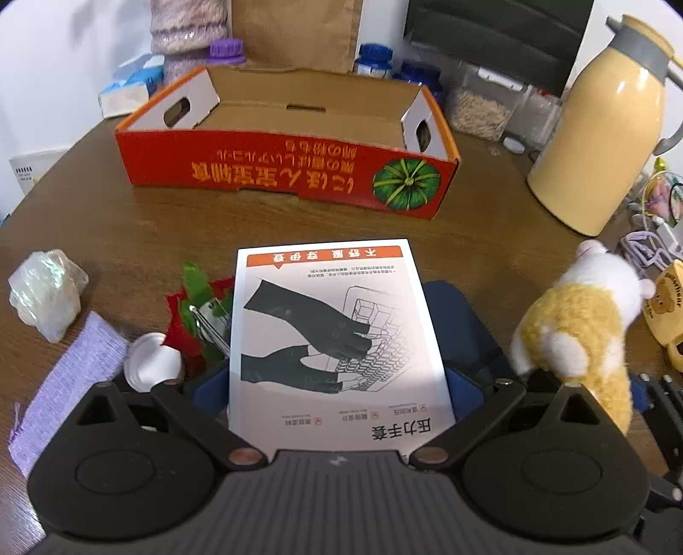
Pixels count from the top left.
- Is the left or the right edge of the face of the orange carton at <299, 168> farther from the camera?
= left
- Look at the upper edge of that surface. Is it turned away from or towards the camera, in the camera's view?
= towards
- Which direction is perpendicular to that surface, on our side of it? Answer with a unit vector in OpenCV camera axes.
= (-0.08, 0.81, -0.59)
